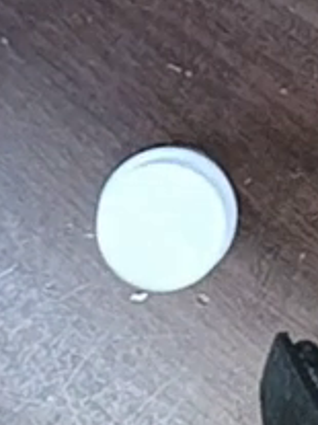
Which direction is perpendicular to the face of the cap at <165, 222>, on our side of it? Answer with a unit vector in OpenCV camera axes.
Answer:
[-0.05, 0.08, -1.00]
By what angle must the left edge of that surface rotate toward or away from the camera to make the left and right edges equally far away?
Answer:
turn it 2 degrees toward the camera
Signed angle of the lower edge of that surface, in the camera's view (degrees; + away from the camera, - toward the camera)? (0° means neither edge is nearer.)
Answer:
6
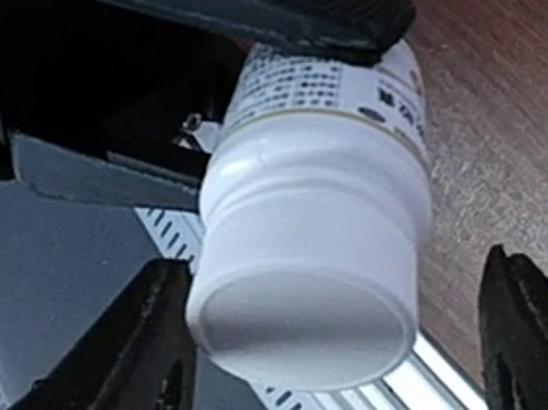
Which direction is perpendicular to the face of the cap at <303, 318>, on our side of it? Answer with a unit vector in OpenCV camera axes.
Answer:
[-0.12, 0.61, -0.78]
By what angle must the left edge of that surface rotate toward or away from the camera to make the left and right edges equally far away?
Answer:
turn it 7 degrees toward the camera
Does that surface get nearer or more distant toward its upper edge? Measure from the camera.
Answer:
nearer
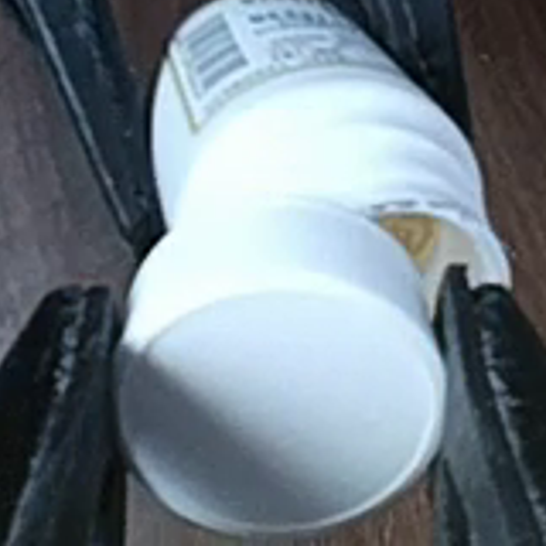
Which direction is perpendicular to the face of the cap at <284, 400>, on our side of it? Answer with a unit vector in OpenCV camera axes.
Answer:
[0.04, 0.46, -0.89]
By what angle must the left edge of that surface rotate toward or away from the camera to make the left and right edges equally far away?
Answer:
turn it 3 degrees away from the camera
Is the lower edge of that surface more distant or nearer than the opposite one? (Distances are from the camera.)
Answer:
more distant
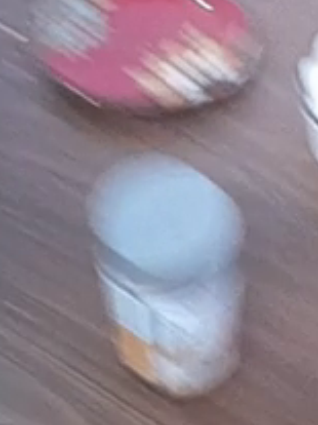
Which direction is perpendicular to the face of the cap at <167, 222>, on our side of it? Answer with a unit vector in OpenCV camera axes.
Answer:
[-0.06, -0.63, -0.77]
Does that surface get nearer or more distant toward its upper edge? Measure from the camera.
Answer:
more distant
